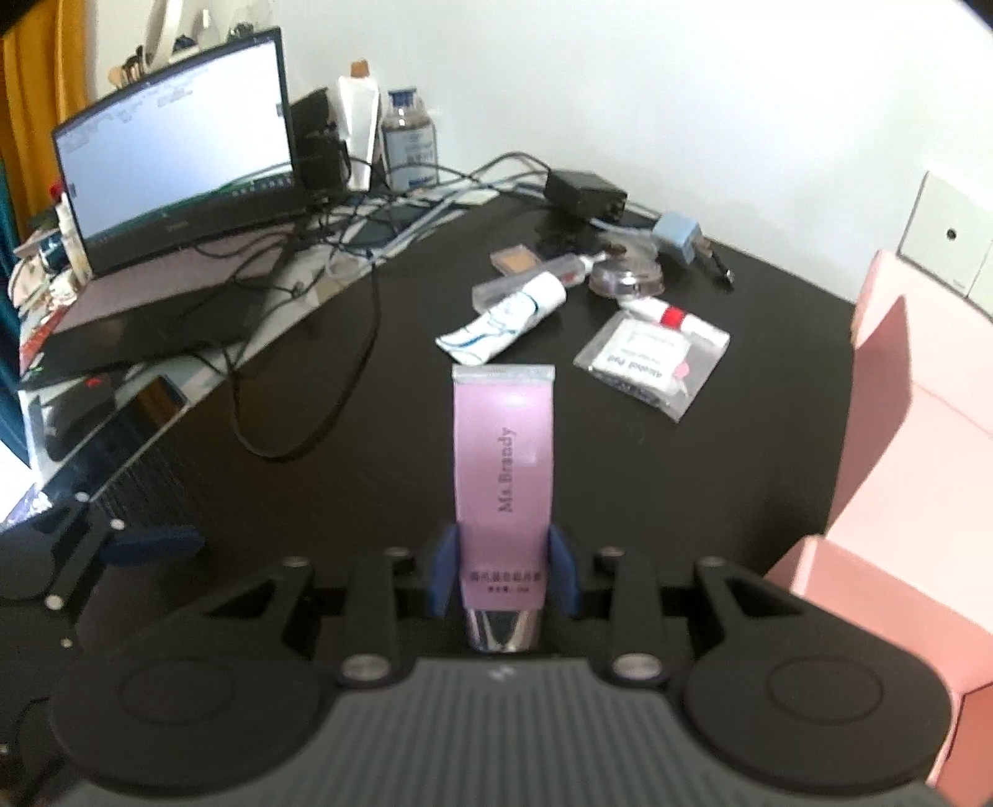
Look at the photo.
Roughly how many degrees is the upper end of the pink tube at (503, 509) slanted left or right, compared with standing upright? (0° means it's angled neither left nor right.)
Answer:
5° right
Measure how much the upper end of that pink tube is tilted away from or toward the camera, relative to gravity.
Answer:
38° away
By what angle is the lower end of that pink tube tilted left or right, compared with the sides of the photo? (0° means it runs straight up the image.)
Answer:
1° left
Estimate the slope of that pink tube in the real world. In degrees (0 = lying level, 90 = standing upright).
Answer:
52°
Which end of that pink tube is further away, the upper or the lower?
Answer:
lower
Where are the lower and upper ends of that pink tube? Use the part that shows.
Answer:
(500, 652) and (506, 365)
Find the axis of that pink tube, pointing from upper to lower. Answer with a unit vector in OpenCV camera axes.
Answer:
(-0.02, 0.98, 0.17)
